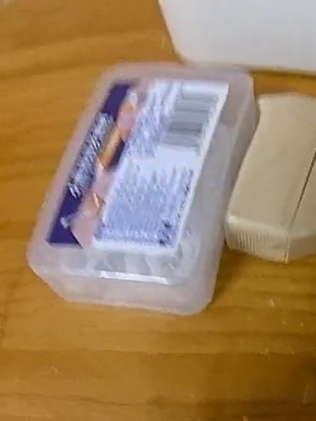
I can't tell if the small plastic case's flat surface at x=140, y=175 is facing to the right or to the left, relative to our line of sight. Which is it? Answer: To the left.
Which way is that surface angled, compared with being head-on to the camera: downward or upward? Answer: Upward.
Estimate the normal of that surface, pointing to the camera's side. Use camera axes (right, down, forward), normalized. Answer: [-0.22, -0.43, -0.87]
